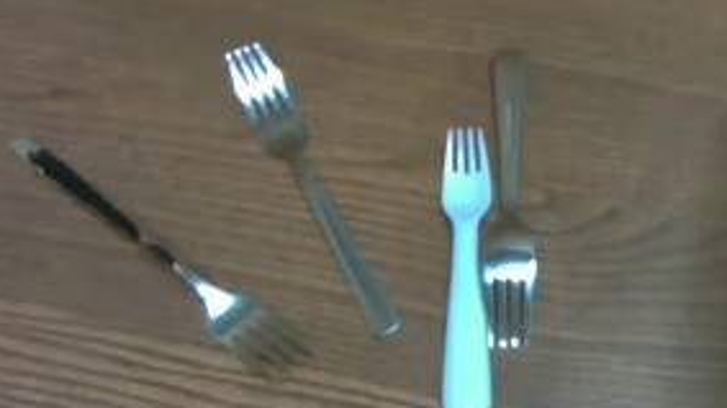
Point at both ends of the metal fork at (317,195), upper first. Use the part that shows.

(239,48) and (391,333)

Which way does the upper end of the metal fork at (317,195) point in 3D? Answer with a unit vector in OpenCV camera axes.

x=-0.40, y=-0.76, z=0.52

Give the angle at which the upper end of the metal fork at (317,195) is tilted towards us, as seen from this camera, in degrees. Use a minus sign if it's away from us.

-34

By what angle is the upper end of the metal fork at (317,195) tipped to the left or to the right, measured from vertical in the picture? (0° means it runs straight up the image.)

28 degrees to the left

